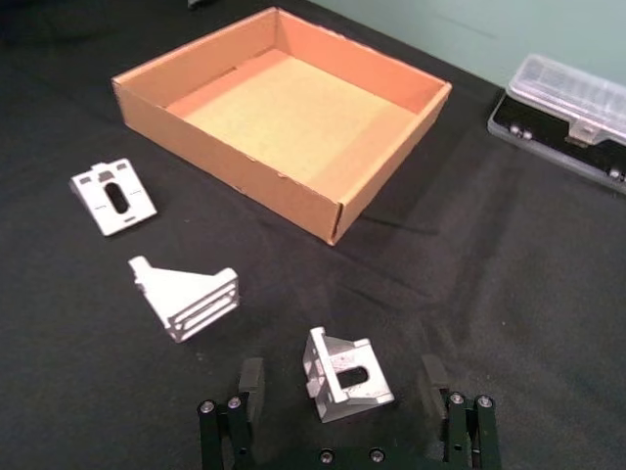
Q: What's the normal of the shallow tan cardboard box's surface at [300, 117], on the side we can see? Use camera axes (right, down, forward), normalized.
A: (0.15, -0.62, -0.77)
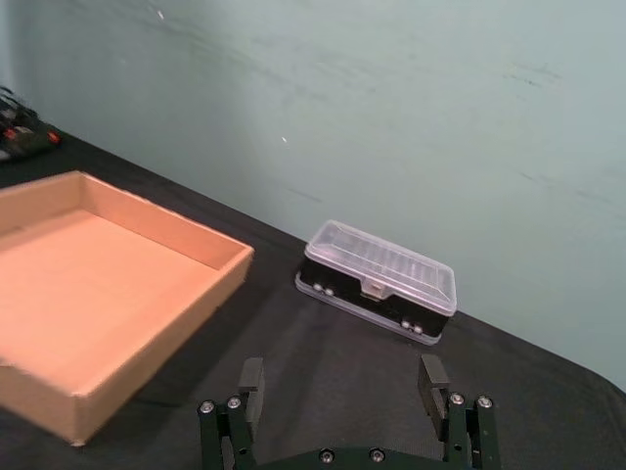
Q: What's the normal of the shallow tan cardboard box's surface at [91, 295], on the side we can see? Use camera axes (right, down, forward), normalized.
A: (0.30, -0.85, -0.43)
